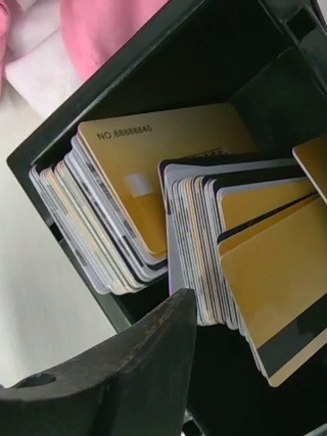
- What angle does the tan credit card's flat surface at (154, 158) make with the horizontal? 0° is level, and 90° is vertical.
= 66 deg
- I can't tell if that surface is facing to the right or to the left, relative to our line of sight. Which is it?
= to the right
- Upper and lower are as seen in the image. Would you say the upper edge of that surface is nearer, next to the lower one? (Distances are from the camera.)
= nope
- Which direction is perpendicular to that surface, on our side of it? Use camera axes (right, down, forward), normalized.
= [0.48, -0.42, -0.77]
